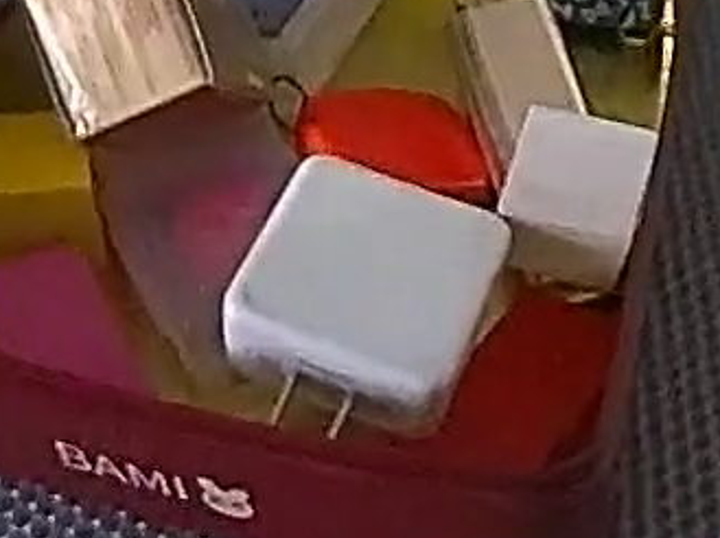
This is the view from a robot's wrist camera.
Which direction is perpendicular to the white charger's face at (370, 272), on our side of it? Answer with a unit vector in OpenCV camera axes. [0.04, -0.49, -0.87]
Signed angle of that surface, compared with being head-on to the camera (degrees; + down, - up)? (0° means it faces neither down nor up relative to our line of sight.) -29
